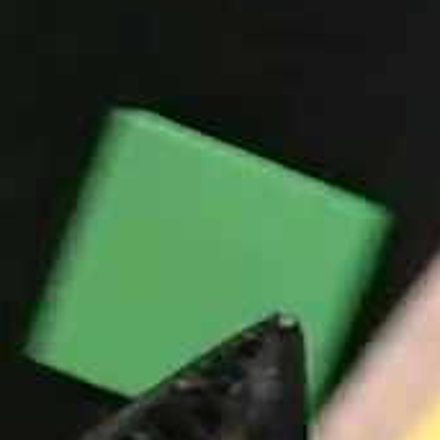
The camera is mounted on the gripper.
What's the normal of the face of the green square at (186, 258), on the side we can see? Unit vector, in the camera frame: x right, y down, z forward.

x=-0.15, y=0.08, z=-0.98

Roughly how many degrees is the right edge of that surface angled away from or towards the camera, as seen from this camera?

10 degrees towards

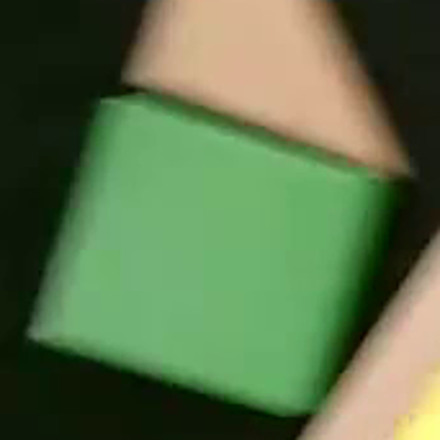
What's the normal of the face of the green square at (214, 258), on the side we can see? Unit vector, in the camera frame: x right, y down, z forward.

x=-0.32, y=-0.13, z=-0.94

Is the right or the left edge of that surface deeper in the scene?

left

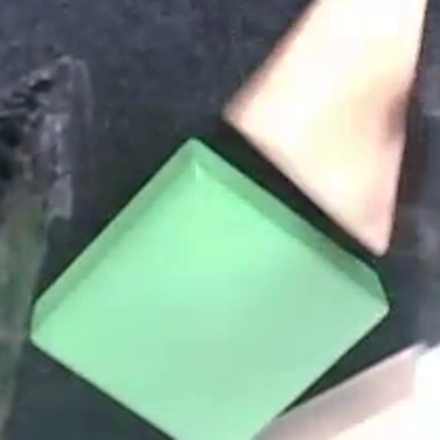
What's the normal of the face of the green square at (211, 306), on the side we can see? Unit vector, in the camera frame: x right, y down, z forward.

x=-0.08, y=0.55, z=-0.83

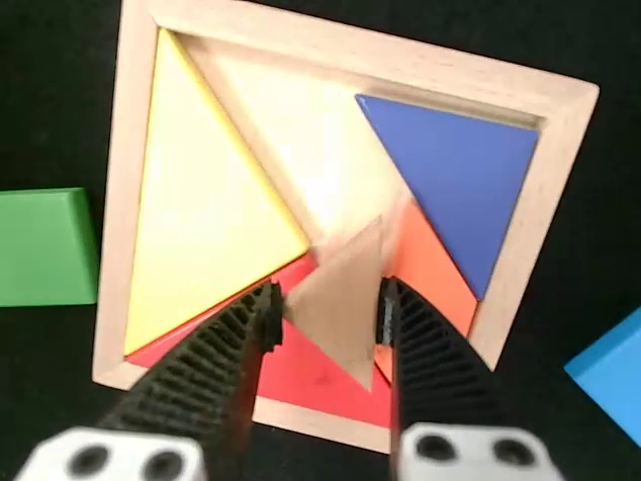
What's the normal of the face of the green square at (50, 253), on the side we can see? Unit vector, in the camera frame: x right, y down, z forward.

x=-0.03, y=0.30, z=-0.95

